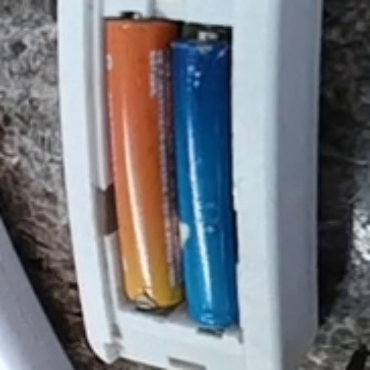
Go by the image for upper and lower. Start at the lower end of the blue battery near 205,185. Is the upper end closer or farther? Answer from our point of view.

closer

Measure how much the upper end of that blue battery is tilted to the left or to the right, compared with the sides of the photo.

left by 3 degrees

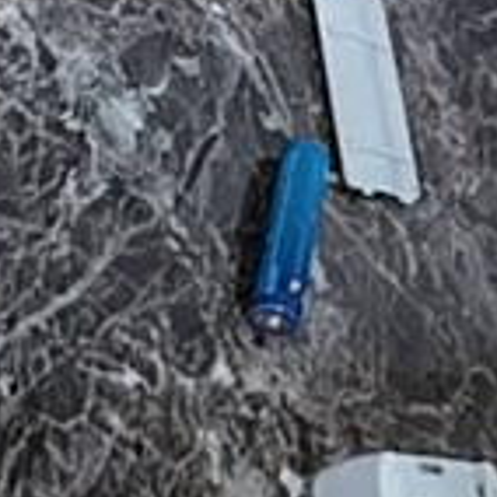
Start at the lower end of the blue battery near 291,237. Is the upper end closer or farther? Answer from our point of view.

farther

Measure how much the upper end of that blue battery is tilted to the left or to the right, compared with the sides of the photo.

right by 11 degrees

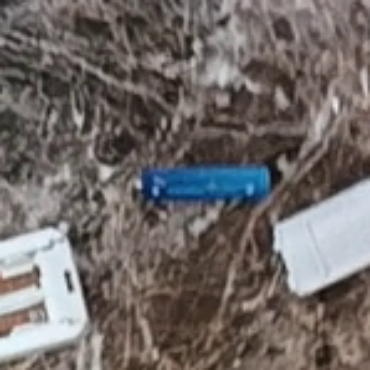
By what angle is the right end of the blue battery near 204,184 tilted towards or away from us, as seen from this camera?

away by 1 degree

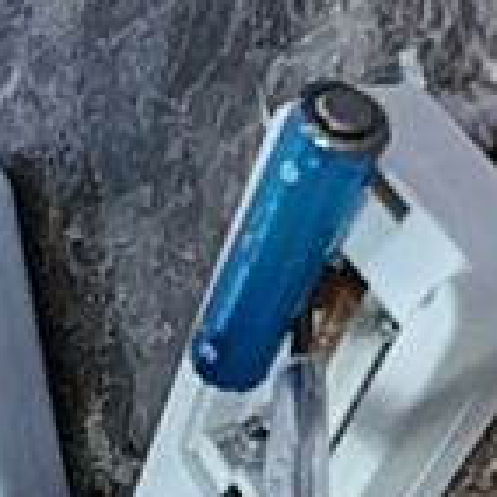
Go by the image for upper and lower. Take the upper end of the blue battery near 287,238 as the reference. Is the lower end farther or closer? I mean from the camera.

farther

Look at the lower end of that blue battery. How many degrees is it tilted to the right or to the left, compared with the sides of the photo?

left by 24 degrees

